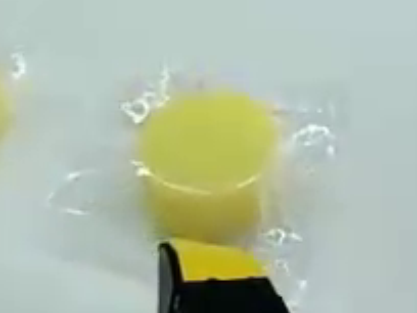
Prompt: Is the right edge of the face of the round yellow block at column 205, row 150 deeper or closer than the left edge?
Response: Closer.

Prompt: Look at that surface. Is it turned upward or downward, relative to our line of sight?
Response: Up.

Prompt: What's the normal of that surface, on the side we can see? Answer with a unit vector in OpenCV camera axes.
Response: [-0.14, -0.60, -0.79]

